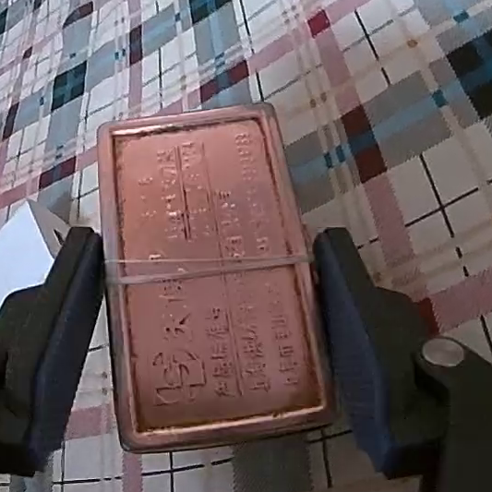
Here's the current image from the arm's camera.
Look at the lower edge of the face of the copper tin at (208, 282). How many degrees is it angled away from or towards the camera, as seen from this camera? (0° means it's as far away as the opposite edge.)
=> 18 deg towards the camera.
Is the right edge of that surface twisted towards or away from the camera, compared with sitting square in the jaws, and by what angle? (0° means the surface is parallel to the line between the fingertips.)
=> 3 deg towards the camera.
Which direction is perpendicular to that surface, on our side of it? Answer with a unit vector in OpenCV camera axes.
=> (0.02, -0.37, -0.93)
